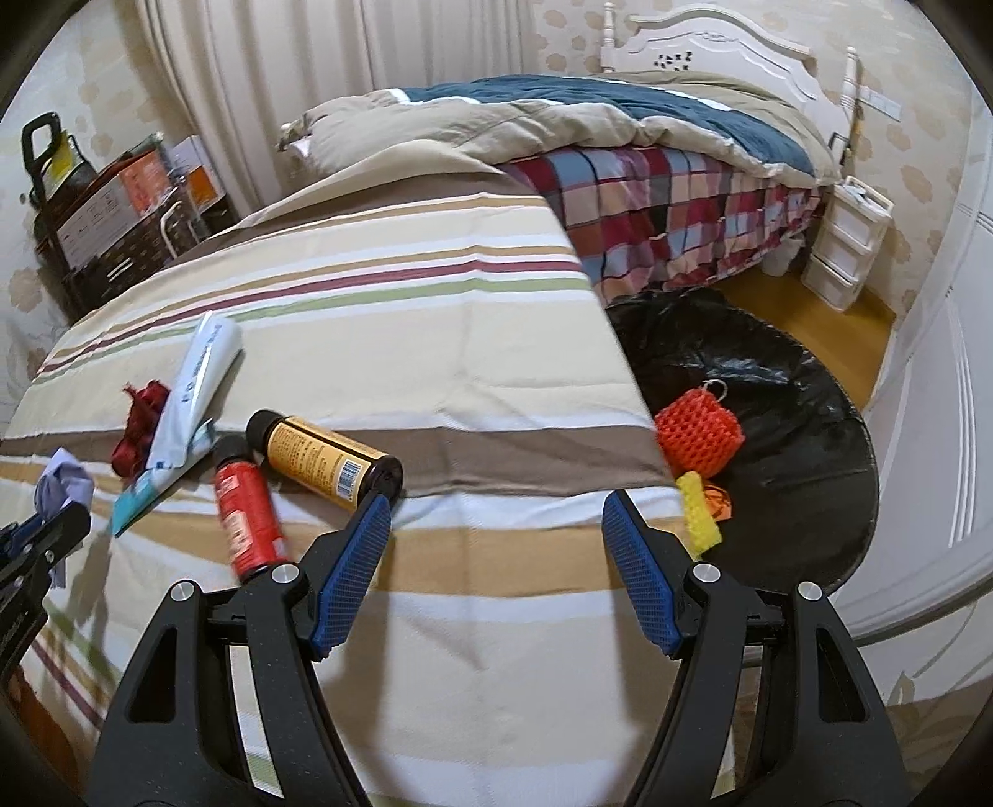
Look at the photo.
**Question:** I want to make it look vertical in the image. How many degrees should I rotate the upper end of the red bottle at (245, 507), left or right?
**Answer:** turn it right by 14 deg

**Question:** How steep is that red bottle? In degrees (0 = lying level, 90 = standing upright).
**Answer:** 3 deg

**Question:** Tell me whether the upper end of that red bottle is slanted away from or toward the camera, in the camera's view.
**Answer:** away

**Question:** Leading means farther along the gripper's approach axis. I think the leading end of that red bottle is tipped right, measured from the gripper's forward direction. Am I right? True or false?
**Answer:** false

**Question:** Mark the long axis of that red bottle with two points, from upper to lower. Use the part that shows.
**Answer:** (230, 435) and (265, 577)

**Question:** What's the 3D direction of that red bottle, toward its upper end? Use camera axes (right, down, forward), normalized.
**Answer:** x=-0.59, y=-0.58, z=0.56

